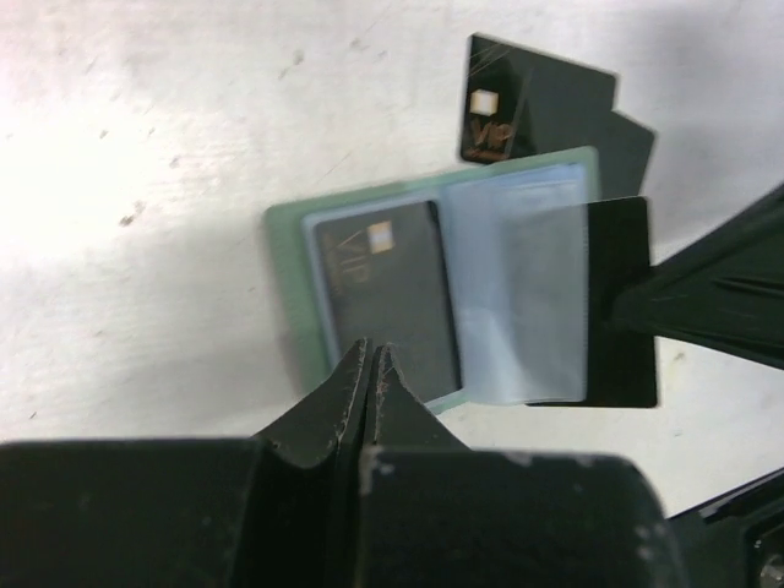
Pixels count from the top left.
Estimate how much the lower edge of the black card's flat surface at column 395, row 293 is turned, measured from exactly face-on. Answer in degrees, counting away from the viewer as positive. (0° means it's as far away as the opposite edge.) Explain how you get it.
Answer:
Normal (right, down, forward): (0.34, 0.12, -0.93)
Result: 8
